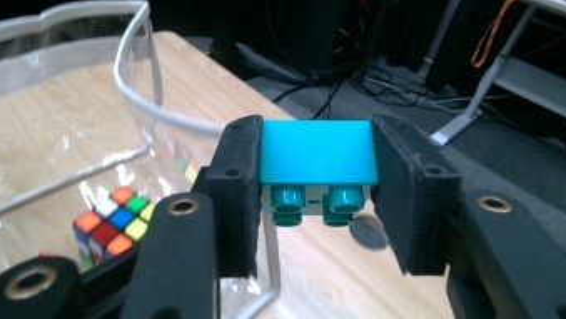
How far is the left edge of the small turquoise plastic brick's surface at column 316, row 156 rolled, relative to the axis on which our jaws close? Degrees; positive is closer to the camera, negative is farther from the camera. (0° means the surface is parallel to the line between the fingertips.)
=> 2
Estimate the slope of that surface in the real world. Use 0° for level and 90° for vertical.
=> 27°
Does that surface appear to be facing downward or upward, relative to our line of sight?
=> up
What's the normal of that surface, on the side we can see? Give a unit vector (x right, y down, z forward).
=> (0.03, -0.35, -0.94)
